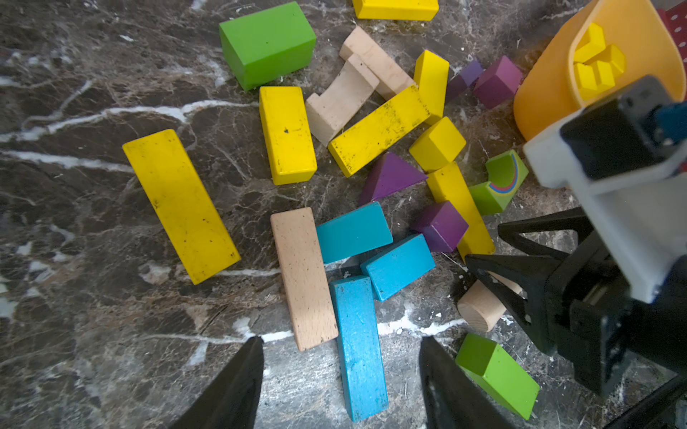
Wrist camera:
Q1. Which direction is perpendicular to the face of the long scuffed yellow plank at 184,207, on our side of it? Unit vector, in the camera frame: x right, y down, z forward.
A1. [0.34, -0.14, -0.93]

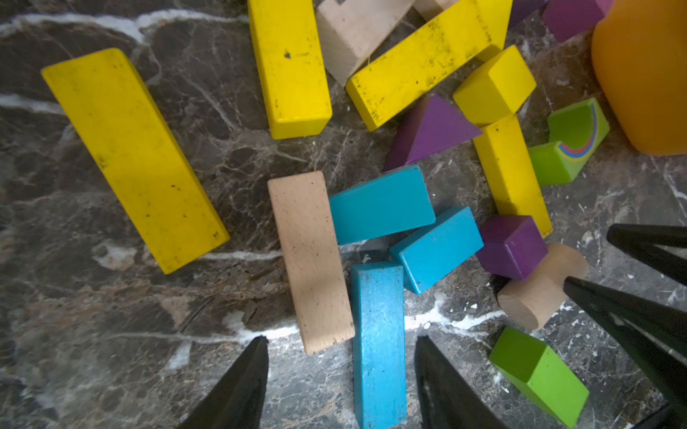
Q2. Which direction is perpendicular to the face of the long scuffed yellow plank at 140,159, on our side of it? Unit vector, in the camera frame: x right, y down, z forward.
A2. [0.31, 0.01, -0.95]

